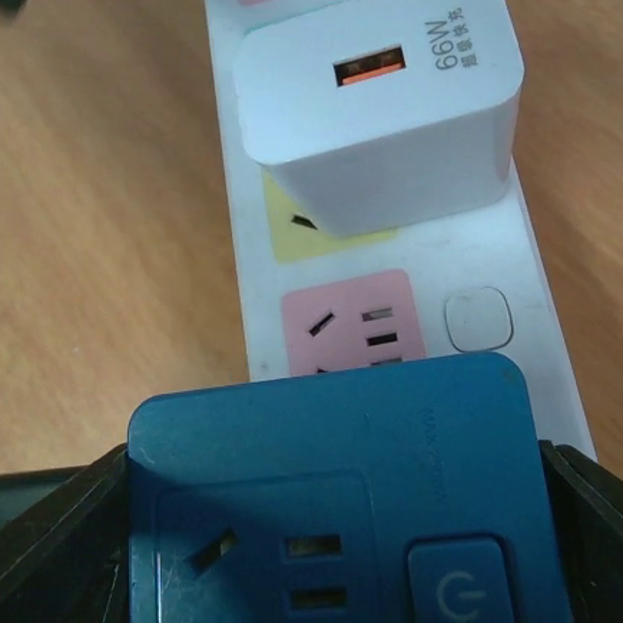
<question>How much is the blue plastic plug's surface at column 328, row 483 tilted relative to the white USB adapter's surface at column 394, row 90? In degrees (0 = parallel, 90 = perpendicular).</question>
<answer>6 degrees</answer>
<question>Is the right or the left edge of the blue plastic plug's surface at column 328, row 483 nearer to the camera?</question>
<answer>right</answer>
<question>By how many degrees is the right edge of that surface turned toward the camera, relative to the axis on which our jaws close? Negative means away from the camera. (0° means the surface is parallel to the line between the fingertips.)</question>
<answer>9</answer>
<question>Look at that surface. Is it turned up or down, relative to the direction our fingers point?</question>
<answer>up</answer>
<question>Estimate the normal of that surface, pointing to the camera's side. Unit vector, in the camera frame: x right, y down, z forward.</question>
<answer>x=-0.21, y=-0.19, z=-0.96</answer>
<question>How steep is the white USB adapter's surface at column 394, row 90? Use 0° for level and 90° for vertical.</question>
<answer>4 degrees</answer>
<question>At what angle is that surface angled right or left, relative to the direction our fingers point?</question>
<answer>left by 14 degrees</answer>
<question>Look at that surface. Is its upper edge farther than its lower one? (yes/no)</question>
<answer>yes</answer>
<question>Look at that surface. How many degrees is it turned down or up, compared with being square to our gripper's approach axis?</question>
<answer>up by 35 degrees</answer>
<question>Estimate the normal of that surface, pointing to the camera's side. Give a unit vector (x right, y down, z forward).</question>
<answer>x=-0.26, y=-0.10, z=-0.96</answer>
